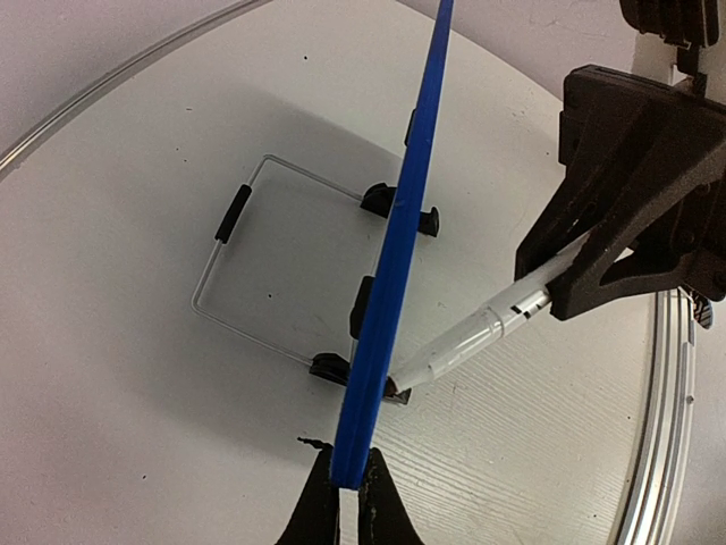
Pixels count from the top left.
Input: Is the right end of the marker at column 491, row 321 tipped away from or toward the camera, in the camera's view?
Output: away
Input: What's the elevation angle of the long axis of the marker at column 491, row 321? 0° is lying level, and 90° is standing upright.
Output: 13°
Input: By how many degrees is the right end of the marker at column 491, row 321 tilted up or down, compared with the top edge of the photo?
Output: 36° up
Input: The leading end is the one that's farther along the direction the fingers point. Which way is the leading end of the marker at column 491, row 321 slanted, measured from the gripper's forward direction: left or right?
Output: right
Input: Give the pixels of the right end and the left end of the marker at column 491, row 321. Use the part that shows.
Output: column 591, row 242 and column 386, row 393
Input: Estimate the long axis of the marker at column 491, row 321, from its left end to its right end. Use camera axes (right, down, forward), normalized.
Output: [0.84, -0.48, 0.23]
